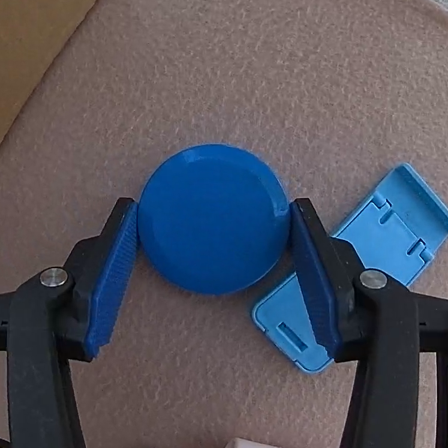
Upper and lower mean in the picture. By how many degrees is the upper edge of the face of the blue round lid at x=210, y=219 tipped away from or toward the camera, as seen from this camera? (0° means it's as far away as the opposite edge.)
toward by 6°
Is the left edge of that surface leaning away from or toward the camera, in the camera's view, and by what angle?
away by 3°
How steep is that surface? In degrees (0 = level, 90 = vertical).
9°
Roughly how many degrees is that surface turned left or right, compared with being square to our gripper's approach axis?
left by 3°
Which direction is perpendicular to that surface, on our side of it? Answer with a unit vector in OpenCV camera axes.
(-0.02, 0.12, -0.99)
